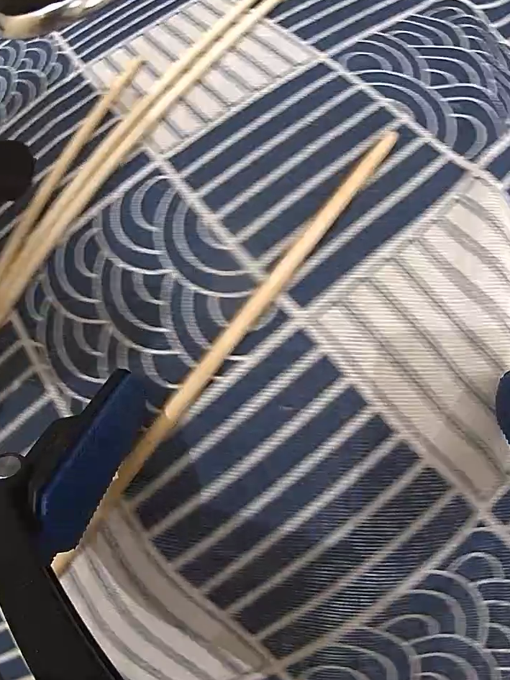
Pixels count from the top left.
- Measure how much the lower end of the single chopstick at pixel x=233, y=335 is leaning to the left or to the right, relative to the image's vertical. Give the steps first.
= Ends: lower x=77, y=537; upper x=394, y=130
Result: left by 38°
